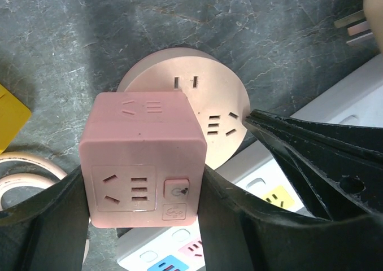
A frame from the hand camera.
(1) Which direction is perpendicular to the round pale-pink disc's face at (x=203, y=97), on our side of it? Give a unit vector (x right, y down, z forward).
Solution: x=0.22, y=0.48, z=-0.85
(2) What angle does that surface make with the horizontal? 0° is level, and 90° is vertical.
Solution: 1°
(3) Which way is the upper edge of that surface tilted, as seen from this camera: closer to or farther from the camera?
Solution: closer
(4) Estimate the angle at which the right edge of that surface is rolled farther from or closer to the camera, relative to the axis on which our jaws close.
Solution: farther by 4°
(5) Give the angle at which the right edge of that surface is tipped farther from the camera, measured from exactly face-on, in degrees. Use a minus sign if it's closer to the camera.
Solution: 17
